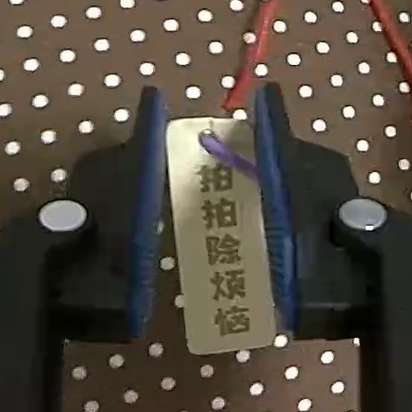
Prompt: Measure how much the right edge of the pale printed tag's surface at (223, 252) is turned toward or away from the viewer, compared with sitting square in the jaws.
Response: away from the viewer by 4 degrees

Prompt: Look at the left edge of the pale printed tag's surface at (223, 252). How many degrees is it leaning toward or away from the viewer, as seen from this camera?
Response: toward the viewer by 7 degrees

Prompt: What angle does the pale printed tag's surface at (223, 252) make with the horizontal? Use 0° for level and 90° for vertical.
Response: 5 degrees

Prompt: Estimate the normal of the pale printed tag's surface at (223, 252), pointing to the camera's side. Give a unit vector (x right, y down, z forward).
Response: [0.09, -0.01, -1.00]

